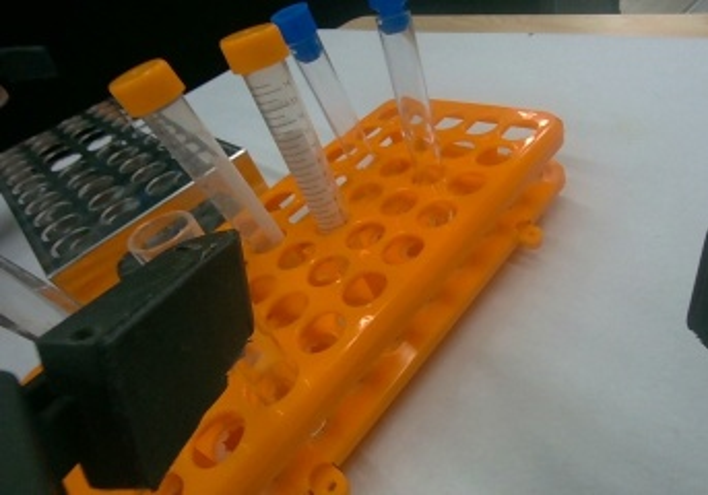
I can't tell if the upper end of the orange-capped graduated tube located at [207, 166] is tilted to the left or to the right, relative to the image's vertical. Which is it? Left
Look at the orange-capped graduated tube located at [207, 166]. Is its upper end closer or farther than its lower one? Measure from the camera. Closer
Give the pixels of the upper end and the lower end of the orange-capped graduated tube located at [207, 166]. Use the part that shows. [130, 70] and [272, 247]
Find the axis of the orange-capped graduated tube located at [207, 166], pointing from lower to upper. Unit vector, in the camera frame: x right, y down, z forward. x=-0.42, y=-0.67, z=-0.61
